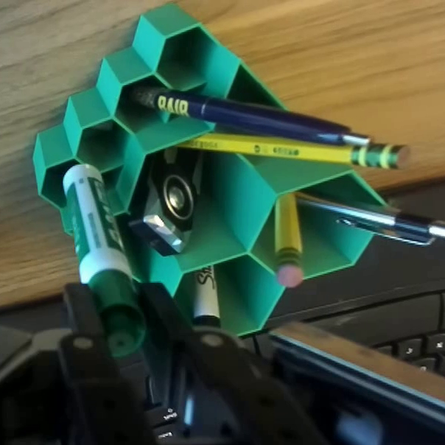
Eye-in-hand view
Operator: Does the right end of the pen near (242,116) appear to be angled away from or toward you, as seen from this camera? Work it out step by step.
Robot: Ends: right (369,144); left (131,91)
Axis, left to right (right, down, forward): x=0.76, y=0.34, z=-0.55
Result: Toward
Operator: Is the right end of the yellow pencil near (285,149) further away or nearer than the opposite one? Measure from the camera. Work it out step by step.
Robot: Ends: right (408,161); left (179,138)
Axis, left to right (right, down, forward): x=0.71, y=0.21, z=-0.67
Result: Nearer
